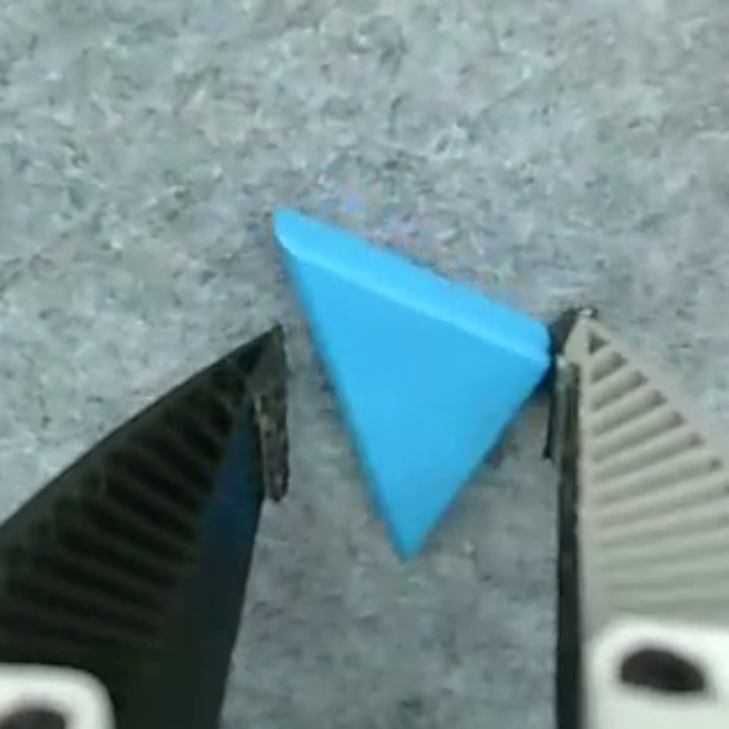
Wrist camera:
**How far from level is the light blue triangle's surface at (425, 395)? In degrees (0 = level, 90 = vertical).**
2°.

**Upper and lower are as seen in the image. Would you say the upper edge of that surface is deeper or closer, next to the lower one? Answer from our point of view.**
Closer.

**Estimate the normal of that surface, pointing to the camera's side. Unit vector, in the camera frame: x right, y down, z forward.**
x=-0.02, y=0.55, z=-0.83

